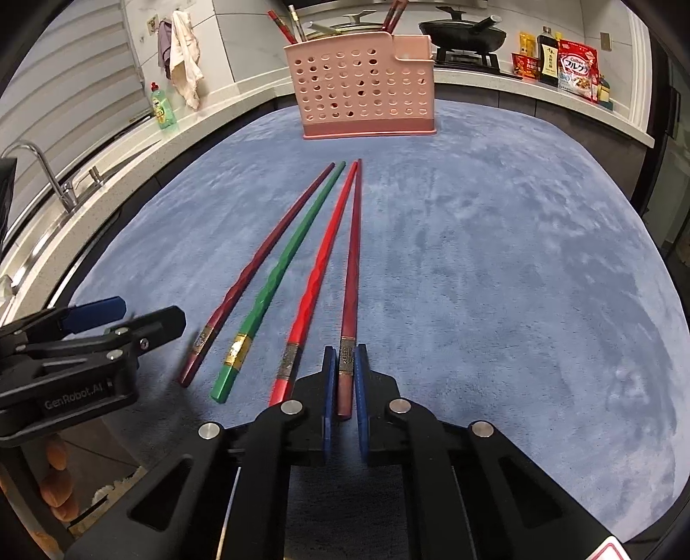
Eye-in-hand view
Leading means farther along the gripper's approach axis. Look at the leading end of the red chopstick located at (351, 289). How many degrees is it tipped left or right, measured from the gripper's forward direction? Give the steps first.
Ends: upper (360, 159); lower (342, 419)
Axis, lower to upper (right, down, forward): [0.07, -0.75, 0.65]
Fingers: [0.01, -0.22, 0.98]
Result: 5 degrees right
